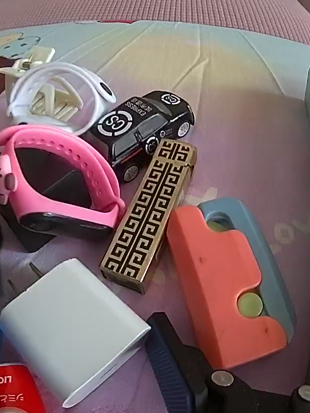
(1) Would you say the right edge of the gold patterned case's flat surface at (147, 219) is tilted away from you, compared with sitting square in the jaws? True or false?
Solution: false
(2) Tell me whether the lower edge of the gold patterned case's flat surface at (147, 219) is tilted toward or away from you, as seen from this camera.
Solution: toward
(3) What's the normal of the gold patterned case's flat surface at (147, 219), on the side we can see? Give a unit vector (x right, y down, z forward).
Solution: [-0.07, -0.56, -0.83]
